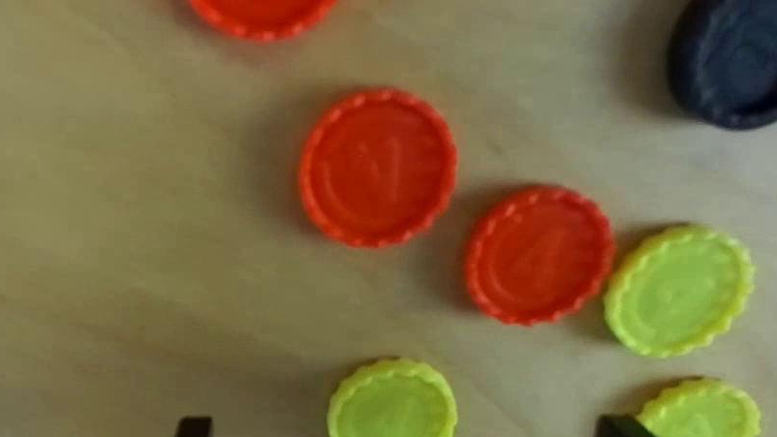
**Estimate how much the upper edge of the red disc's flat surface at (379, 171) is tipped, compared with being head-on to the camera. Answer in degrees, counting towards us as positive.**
17

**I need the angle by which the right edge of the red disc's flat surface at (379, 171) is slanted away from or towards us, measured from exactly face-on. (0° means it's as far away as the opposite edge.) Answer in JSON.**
{"direction": "away", "degrees": 12}

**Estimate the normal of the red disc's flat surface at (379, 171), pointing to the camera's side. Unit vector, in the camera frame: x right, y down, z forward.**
(0.20, 0.34, -0.92)

